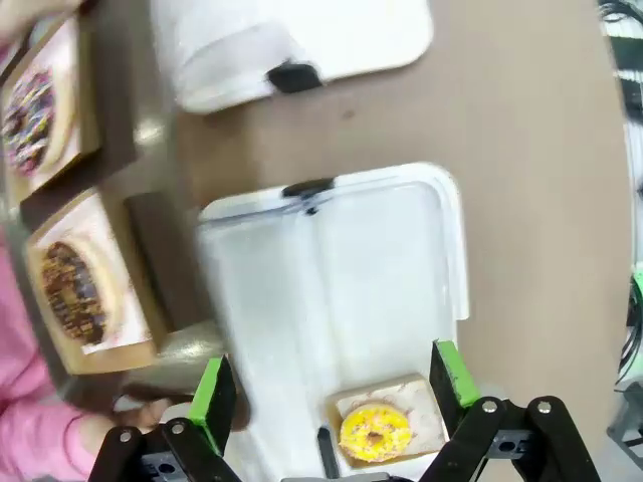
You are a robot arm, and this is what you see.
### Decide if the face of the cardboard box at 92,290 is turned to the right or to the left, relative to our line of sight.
Left

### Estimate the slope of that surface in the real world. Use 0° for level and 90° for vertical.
2 deg

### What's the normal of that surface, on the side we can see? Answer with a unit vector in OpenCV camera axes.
x=-0.20, y=0.20, z=-0.96

